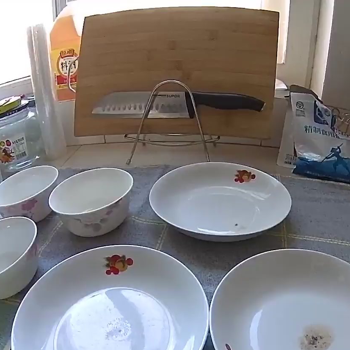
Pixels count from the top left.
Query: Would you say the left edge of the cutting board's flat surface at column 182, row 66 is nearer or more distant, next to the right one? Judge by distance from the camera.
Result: more distant
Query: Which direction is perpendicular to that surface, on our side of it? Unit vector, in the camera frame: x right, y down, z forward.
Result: (-0.17, 0.07, -0.98)
